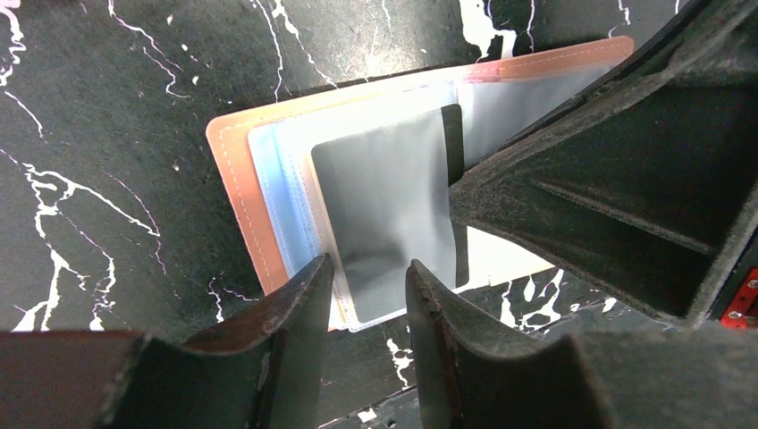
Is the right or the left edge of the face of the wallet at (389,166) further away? right
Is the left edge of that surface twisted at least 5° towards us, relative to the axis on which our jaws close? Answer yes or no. yes
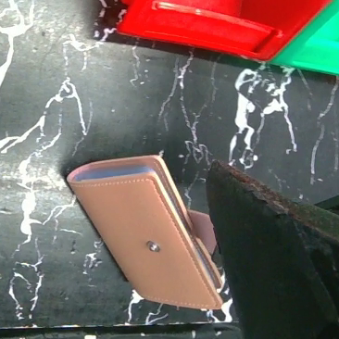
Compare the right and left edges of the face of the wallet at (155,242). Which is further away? left
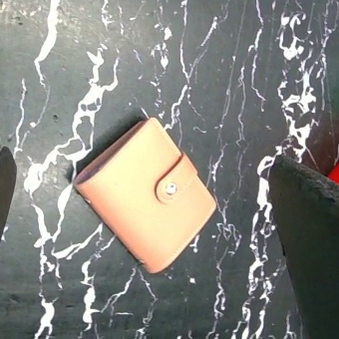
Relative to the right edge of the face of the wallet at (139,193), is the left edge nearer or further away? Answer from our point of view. nearer
